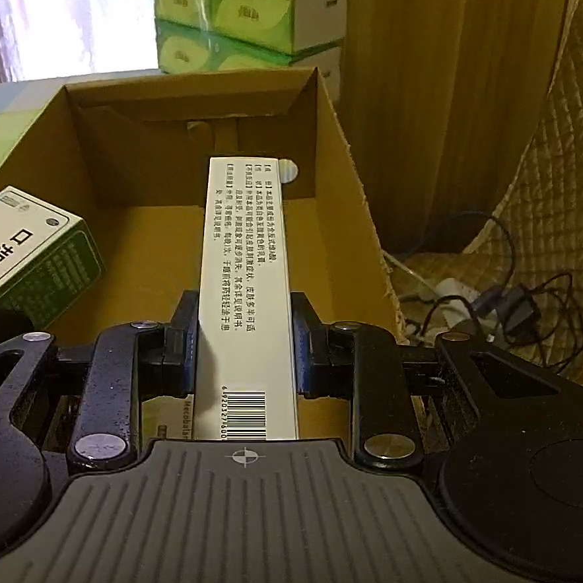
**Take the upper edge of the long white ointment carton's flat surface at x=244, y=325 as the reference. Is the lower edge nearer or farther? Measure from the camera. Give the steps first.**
Normal (right, down, forward): x=0.04, y=-0.59, z=-0.81
Result: nearer

